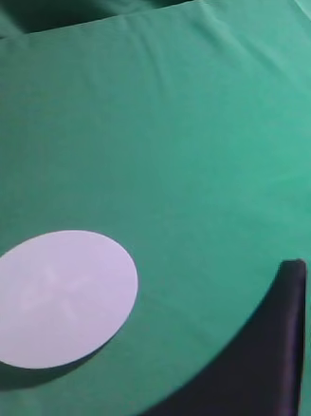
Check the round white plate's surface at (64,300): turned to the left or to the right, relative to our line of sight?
to the left
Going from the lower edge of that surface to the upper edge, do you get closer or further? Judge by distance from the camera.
further
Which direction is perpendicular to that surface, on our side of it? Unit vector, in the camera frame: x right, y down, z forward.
[-0.10, -0.60, -0.79]
